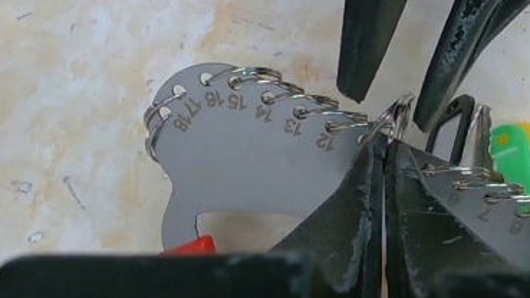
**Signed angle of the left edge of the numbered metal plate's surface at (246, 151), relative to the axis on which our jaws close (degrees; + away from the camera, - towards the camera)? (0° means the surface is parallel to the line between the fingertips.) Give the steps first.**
Normal (right, down, forward): (-0.32, 0.22, -0.92)
Line between the fingertips: (0.97, 0.01, -0.23)
Result: 6

